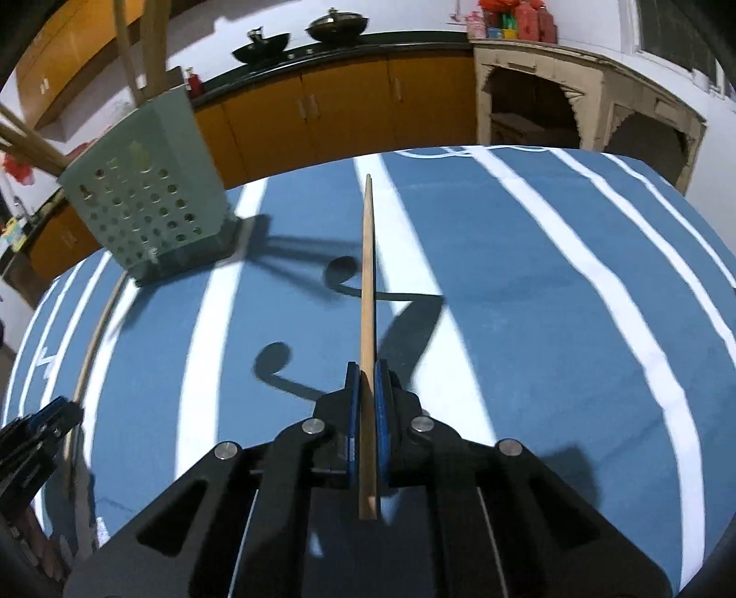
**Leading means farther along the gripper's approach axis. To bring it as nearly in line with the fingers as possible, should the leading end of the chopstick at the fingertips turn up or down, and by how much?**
Turn it 33° down.

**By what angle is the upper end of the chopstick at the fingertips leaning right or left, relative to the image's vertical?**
0°.

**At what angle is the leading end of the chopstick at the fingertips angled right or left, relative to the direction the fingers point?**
0°.

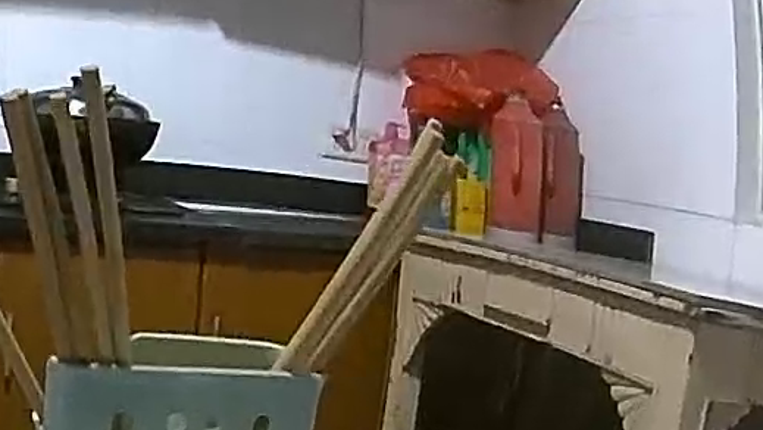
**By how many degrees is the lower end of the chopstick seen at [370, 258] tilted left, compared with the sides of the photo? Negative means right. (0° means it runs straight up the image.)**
34

